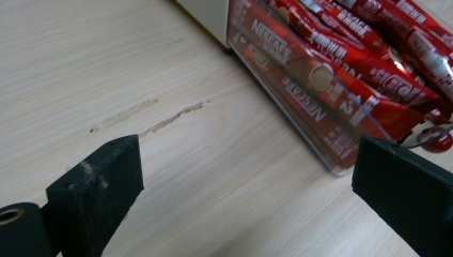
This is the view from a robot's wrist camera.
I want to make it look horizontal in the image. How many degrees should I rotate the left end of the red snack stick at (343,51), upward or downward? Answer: turn it downward by 34 degrees
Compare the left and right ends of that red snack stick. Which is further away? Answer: the left end
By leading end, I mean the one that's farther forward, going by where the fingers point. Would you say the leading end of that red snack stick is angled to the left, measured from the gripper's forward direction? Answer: yep
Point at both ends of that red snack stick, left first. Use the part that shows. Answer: (268,1) and (431,110)
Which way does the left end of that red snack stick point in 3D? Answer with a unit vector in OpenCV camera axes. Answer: x=-0.65, y=-0.67, z=0.35
